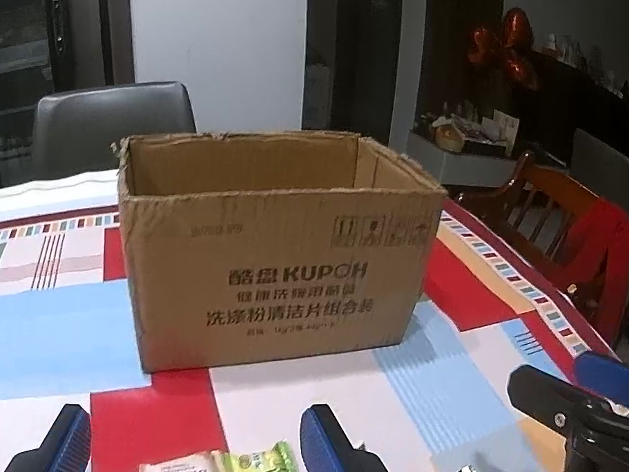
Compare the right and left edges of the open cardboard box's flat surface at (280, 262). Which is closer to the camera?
Left.
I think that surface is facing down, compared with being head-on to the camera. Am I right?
Yes.
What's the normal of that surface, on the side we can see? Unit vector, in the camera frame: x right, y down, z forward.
x=0.33, y=0.49, z=-0.81
